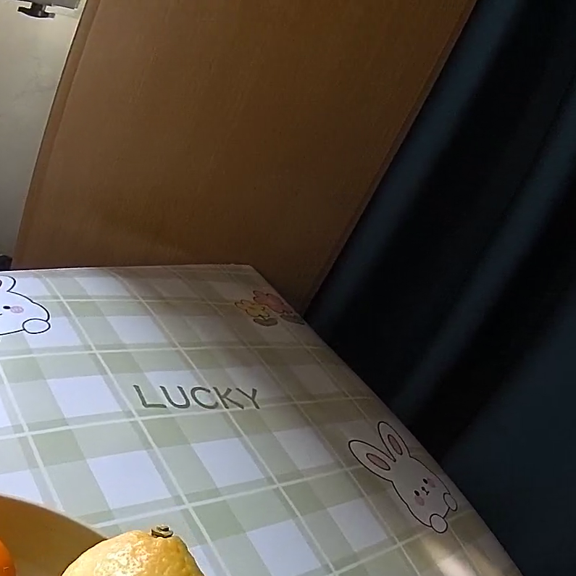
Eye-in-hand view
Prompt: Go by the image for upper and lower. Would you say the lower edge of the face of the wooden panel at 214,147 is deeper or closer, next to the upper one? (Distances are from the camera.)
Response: Deeper

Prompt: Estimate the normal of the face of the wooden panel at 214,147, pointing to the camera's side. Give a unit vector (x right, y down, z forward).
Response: (0.21, 0.49, -0.85)

